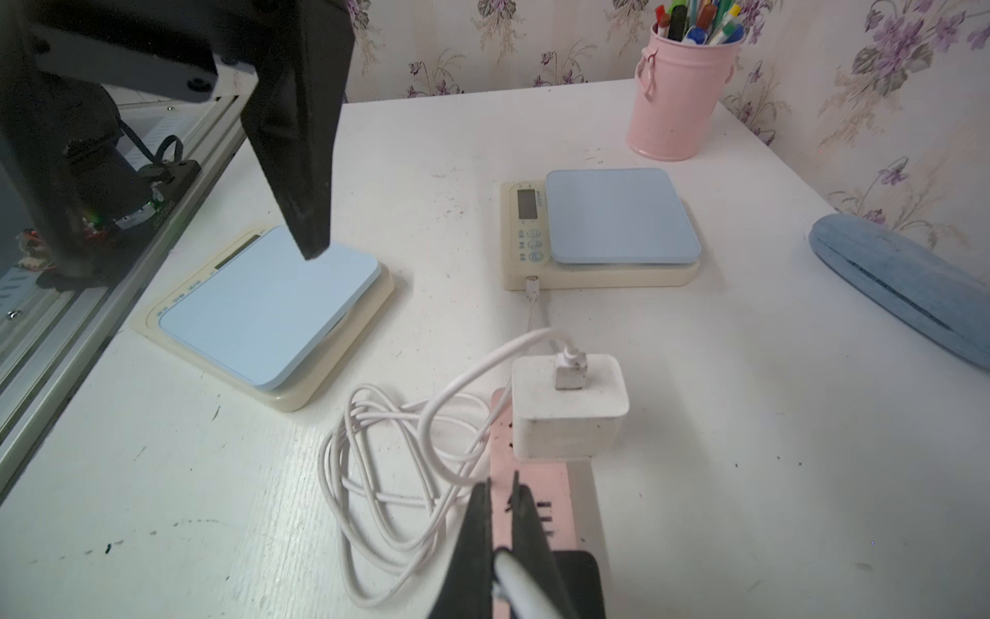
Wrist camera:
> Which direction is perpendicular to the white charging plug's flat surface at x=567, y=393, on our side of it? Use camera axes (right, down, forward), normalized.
x=-0.05, y=-0.64, z=-0.77
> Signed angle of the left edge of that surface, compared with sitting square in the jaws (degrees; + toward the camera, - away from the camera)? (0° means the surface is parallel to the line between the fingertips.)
-2
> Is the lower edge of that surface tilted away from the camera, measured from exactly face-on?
nope
